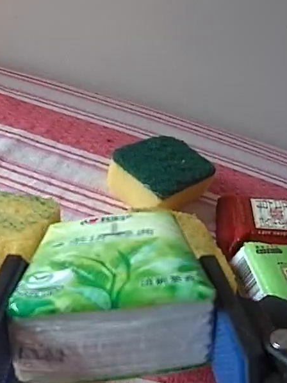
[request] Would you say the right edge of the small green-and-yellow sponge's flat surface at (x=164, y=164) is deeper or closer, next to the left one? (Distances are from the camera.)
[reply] Deeper.
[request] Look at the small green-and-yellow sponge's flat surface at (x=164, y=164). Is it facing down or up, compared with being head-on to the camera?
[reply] Up.
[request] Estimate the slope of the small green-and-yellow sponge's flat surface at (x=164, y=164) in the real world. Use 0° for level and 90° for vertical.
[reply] 4°.
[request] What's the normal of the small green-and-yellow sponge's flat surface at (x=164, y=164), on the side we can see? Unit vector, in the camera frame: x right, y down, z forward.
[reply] x=0.28, y=-0.74, z=-0.61
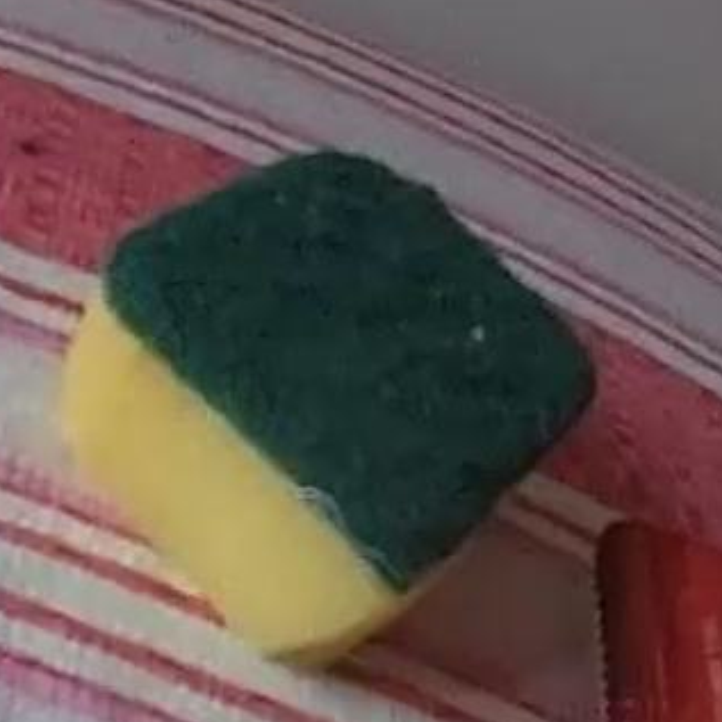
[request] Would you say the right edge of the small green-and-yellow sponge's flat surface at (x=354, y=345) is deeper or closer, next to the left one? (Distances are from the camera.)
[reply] Deeper.
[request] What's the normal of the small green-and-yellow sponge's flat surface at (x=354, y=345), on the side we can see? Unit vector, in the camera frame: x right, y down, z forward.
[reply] x=0.47, y=-0.68, z=-0.56
